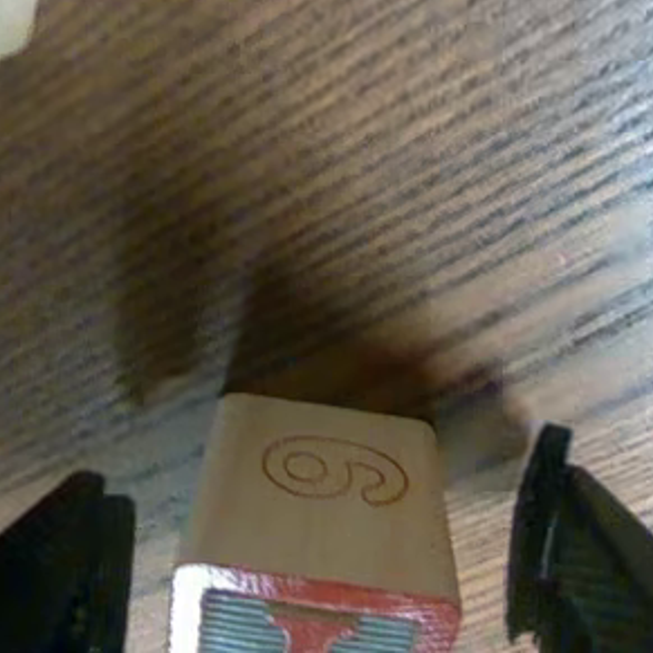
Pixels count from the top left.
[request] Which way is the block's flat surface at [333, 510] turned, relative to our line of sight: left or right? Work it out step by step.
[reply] Normal (right, down, forward): x=0.15, y=-0.85, z=-0.51
Result: Right
